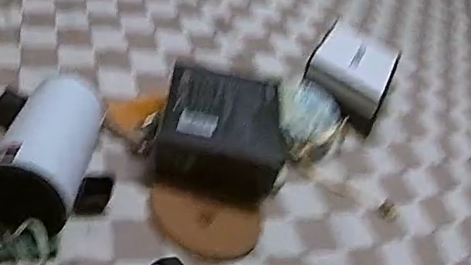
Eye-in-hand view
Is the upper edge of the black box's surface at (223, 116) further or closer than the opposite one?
Further
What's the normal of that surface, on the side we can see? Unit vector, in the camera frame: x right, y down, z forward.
[0.20, -0.70, -0.68]
